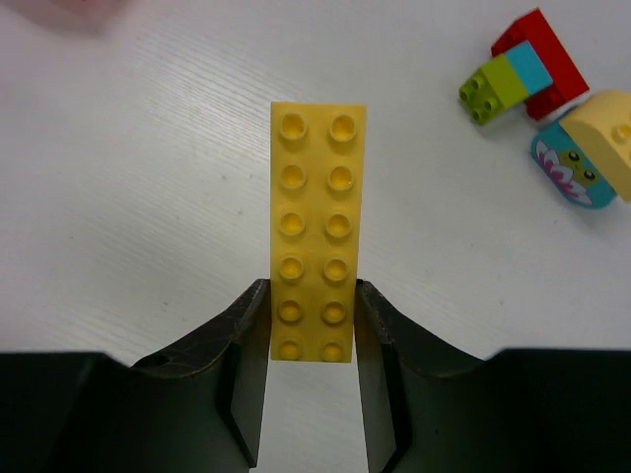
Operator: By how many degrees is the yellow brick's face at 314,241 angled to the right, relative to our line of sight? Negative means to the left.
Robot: -1
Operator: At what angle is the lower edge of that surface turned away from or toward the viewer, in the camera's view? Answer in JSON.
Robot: {"direction": "away", "degrees": 13}
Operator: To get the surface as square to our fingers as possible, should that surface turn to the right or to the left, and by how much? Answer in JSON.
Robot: {"turn": "none", "degrees": 0}
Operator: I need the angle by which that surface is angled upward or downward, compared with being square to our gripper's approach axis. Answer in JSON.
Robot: {"direction": "up", "degrees": 37}
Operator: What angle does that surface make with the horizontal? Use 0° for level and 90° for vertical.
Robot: 19 degrees.
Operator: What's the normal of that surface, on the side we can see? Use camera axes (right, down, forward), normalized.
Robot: [-0.01, 0.21, -0.98]
